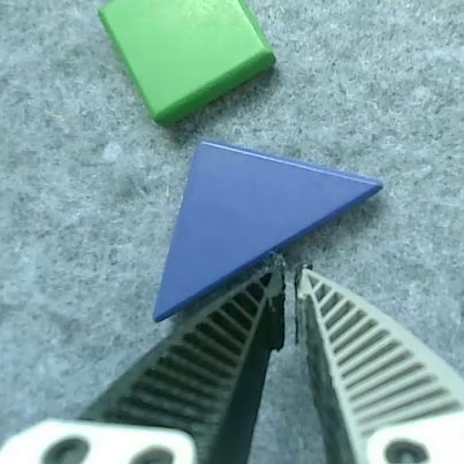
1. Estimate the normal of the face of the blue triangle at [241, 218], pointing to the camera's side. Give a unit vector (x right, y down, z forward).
(-0.24, -0.05, -0.97)
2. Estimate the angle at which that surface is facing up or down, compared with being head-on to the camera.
up by 4 deg
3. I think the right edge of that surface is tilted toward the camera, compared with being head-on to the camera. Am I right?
yes
